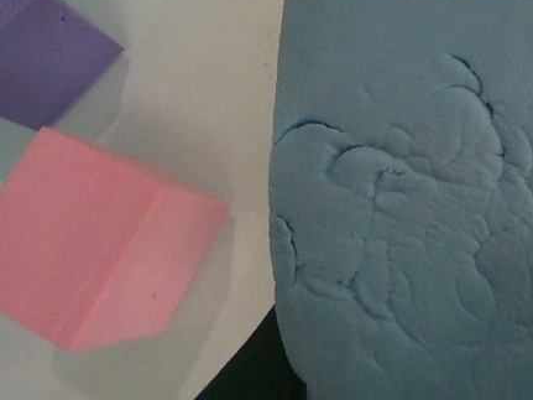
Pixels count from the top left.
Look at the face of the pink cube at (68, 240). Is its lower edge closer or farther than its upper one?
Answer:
Closer
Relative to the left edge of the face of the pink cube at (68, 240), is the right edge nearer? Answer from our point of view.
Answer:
Yes
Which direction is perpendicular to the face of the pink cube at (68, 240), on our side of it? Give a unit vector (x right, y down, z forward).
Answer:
(-0.31, -0.16, -0.94)
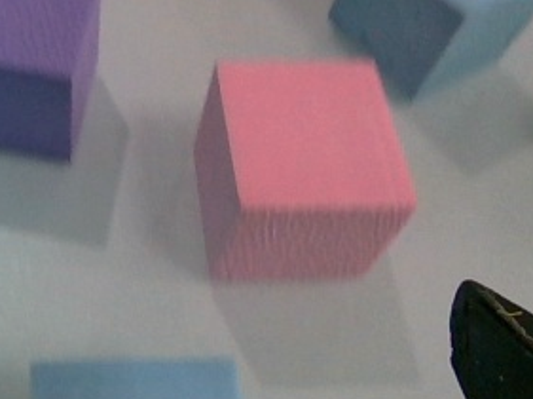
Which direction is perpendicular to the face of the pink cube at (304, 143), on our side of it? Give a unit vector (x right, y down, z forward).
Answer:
(0.22, -0.49, -0.85)
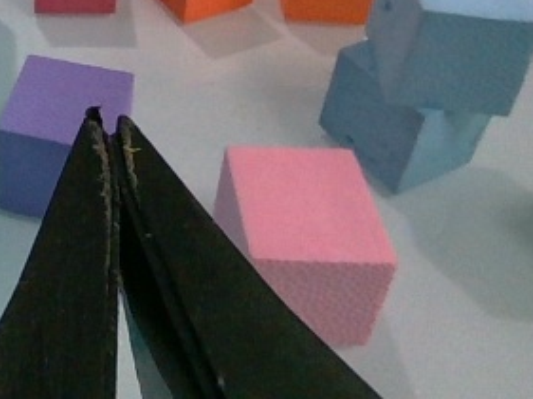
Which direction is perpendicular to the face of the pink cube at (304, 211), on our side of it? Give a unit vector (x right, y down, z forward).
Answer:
(0.17, -0.66, -0.74)
